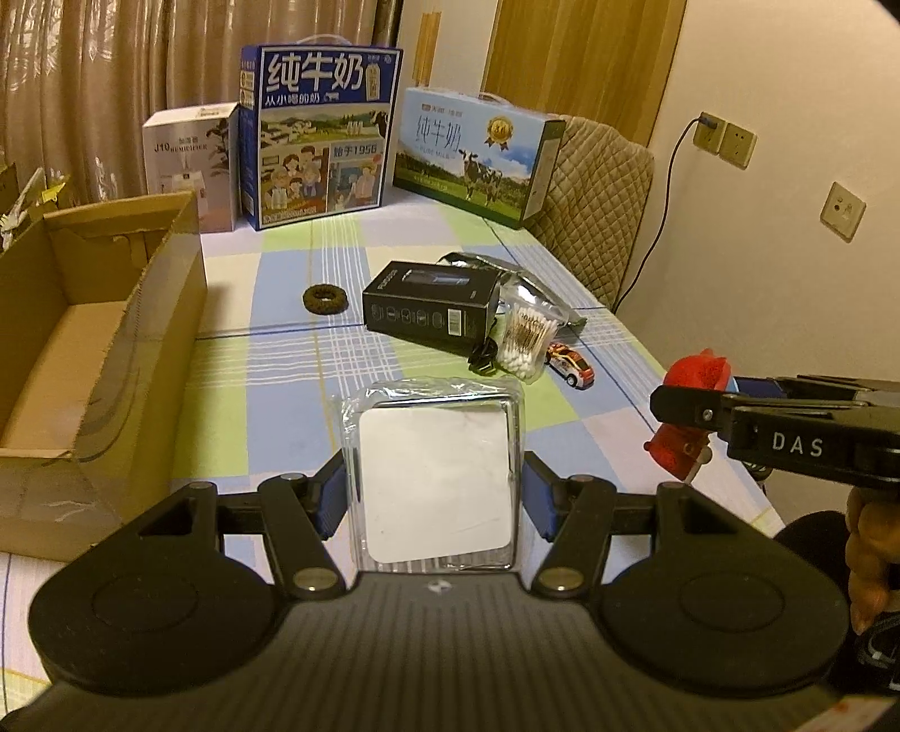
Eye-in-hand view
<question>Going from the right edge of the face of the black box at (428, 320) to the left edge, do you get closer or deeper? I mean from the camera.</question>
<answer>deeper</answer>
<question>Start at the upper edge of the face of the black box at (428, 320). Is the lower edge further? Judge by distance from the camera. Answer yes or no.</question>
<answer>yes</answer>
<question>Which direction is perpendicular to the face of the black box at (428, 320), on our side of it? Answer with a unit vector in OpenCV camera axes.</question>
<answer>(-0.25, 0.59, -0.76)</answer>
